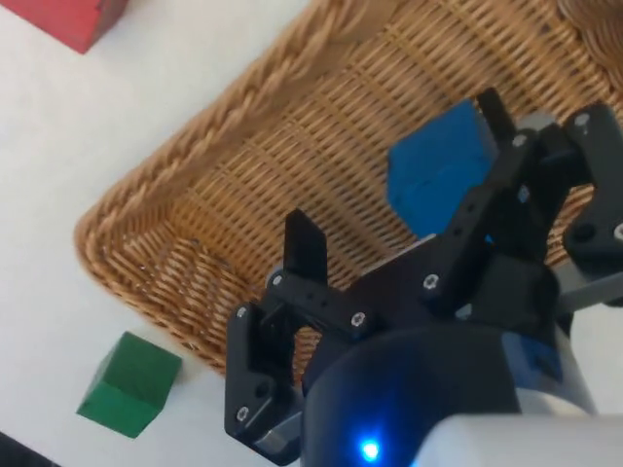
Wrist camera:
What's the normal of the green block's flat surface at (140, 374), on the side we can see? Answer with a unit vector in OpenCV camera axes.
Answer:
x=0.58, y=-0.61, z=-0.54
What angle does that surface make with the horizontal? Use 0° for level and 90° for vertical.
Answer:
89°
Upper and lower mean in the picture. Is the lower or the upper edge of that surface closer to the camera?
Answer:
The lower edge
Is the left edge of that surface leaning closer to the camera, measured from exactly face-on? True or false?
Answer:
True
